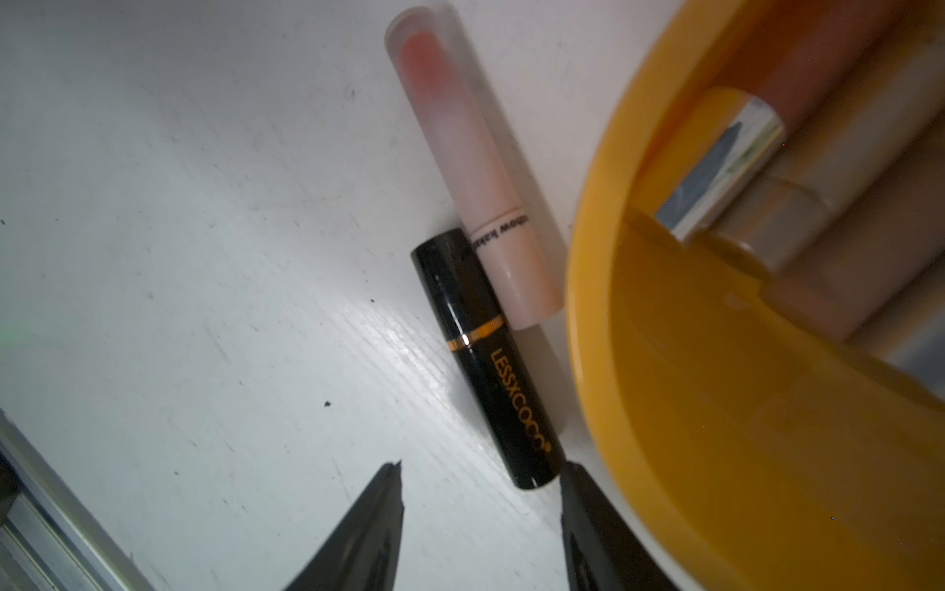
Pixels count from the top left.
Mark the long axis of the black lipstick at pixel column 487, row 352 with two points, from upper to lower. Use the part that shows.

column 433, row 237 and column 548, row 482

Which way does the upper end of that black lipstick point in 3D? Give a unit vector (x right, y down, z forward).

(-0.45, -0.89, -0.06)

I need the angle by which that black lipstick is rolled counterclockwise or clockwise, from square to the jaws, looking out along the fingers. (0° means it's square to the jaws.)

29° CCW

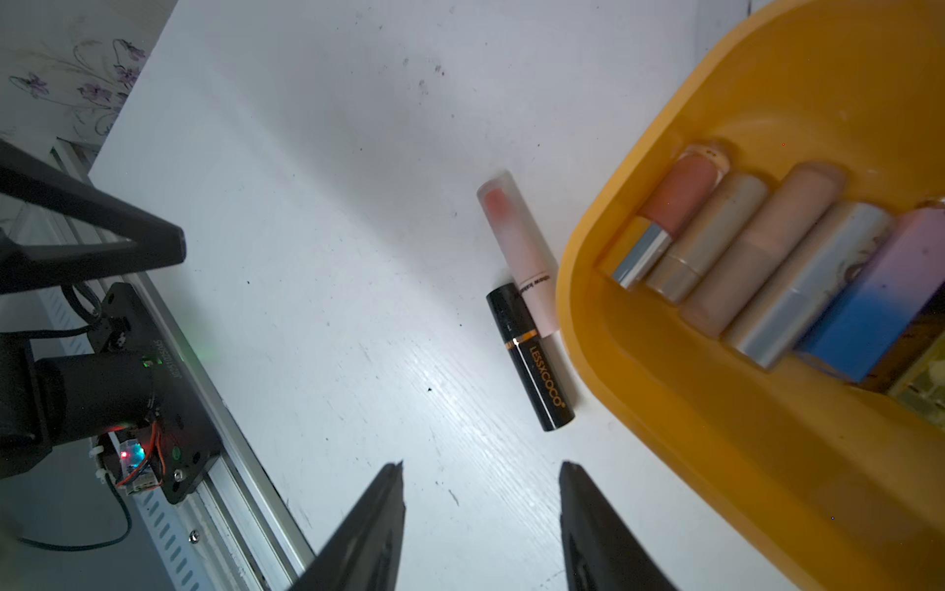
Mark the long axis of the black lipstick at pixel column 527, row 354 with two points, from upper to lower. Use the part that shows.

column 501, row 286 and column 556, row 429

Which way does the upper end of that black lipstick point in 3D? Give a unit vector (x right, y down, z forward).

(-0.36, -0.92, 0.15)

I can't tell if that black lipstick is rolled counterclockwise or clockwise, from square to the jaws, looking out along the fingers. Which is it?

CCW

